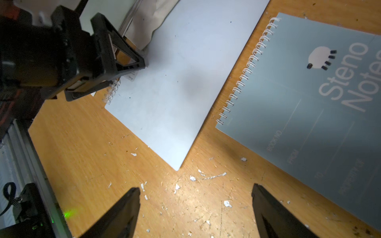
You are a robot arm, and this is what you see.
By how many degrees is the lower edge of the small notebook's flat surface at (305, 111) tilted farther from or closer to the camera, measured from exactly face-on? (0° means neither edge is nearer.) Closer to the camera by 12°.
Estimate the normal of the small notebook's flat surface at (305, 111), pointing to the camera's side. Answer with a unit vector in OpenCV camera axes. x=-0.36, y=-0.16, z=-0.92
